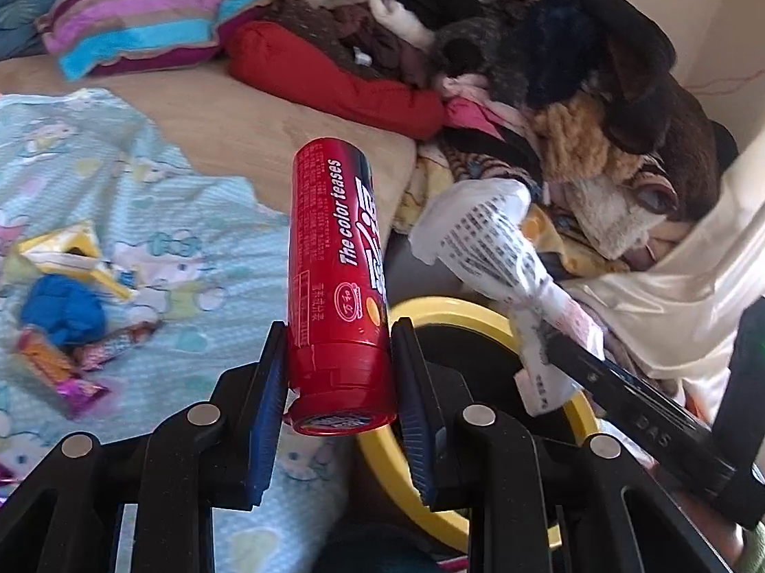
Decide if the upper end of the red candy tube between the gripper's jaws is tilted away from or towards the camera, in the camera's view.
Away.
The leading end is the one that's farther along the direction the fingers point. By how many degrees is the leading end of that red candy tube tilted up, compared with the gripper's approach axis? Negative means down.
42
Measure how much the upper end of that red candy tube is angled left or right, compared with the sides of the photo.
3° left.
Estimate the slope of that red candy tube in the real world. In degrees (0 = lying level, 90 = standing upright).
19°.
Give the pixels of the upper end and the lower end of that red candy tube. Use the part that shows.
(329, 137) and (344, 436)
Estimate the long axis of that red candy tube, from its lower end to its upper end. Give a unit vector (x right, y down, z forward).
(-0.10, -0.90, 0.42)
